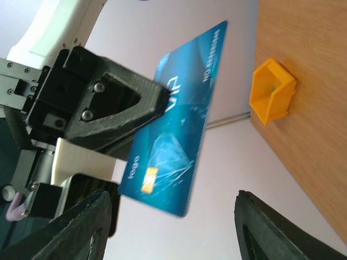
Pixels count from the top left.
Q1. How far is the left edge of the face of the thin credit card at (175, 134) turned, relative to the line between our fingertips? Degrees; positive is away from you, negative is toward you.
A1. 45

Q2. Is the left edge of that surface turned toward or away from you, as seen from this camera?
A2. away

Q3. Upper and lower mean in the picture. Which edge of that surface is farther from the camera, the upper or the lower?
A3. upper

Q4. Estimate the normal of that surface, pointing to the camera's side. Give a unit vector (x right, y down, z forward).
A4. [-0.71, -0.36, -0.60]

